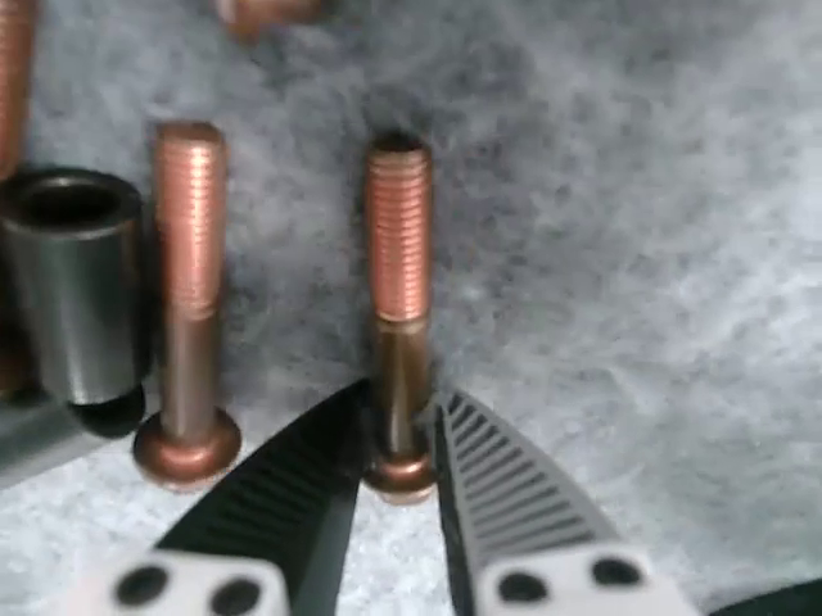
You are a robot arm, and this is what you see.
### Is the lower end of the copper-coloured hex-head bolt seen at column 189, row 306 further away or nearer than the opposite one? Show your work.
Ends: lower column 185, row 491; upper column 193, row 121
Axis, upper to lower (right, down, forward): [-0.23, 0.80, 0.56]
Result: further away

